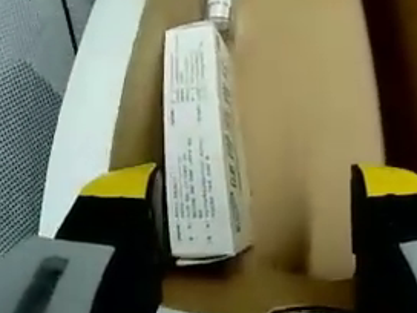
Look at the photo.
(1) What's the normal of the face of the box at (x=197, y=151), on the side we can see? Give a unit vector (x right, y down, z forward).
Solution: [-0.23, -0.20, -0.95]
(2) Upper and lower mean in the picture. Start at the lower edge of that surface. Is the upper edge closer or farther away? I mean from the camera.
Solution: farther away
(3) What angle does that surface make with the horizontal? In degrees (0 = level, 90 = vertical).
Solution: 2 degrees
